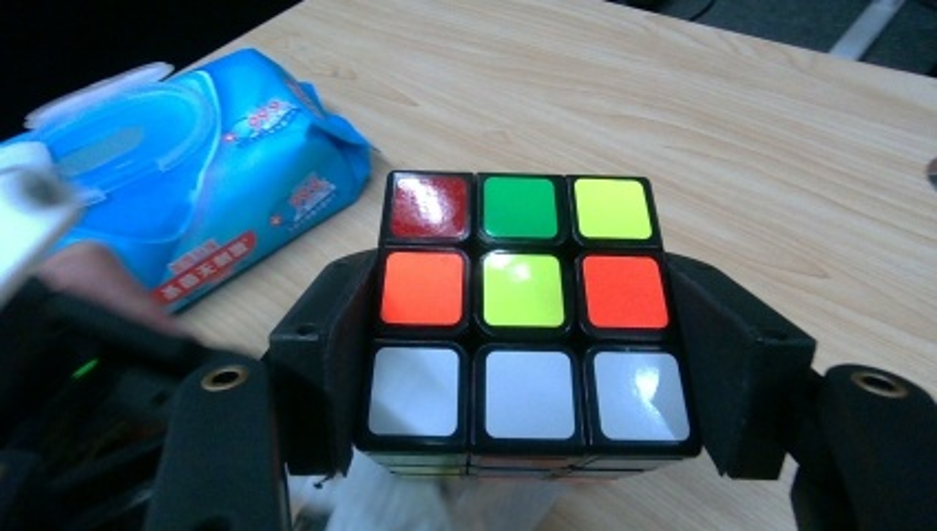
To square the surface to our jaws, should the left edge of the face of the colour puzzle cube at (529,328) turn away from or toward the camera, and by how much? 0 degrees
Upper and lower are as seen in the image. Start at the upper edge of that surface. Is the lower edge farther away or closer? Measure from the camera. Closer
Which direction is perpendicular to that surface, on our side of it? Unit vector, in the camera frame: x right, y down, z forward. (0.01, -0.48, -0.88)
